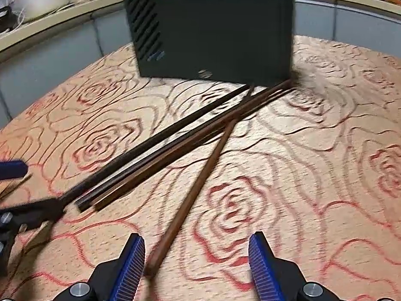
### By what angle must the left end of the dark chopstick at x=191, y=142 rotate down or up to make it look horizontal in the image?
Turn it 33° up

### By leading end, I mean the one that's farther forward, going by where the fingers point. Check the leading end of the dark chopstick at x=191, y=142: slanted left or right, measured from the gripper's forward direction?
Right

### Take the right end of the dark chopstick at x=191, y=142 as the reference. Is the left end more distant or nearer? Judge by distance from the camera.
Nearer

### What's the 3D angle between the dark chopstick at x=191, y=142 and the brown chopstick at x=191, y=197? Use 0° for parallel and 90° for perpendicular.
24°

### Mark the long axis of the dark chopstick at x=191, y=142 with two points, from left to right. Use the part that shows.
x=93, y=208 and x=291, y=80

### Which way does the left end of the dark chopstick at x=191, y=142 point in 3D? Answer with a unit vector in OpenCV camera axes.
(-0.71, 0.49, -0.51)

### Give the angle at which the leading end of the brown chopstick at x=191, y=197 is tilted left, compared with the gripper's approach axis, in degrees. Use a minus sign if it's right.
-26

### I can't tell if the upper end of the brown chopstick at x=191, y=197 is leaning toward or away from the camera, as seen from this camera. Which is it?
Away from the camera

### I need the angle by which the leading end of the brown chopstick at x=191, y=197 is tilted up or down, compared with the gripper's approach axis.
30° up

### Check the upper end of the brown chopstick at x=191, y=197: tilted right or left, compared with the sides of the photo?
Right

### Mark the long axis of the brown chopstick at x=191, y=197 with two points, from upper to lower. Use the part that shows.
x=236, y=117 and x=146, y=276

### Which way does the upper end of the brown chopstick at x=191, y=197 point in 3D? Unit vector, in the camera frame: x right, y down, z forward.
(0.38, -0.59, 0.72)

